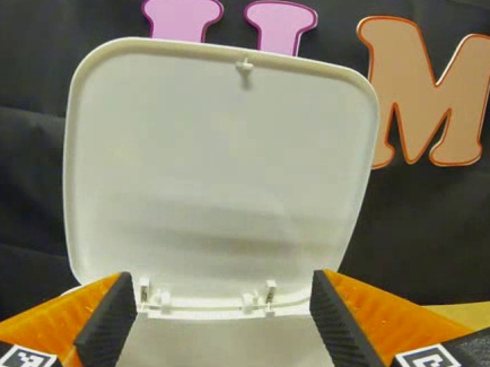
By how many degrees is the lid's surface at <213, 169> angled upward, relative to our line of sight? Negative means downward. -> -21
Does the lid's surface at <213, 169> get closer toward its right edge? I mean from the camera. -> no
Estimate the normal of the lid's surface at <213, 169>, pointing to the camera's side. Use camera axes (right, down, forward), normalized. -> x=0.23, y=0.40, z=-0.89
